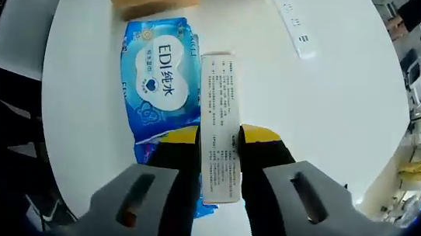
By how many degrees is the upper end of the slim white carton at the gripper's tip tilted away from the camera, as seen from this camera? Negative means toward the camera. 1
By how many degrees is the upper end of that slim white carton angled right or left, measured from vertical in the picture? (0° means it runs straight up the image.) Left by 1 deg.
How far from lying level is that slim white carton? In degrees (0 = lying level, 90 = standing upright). 5 deg.
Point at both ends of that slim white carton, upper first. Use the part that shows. x=218, y=52 and x=221, y=203
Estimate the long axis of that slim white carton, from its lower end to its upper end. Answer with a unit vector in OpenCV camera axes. [0.00, -1.00, 0.09]
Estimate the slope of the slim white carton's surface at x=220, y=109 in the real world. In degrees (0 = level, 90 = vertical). 7 deg.
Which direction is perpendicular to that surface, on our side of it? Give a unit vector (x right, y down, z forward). [-0.03, -0.07, -1.00]
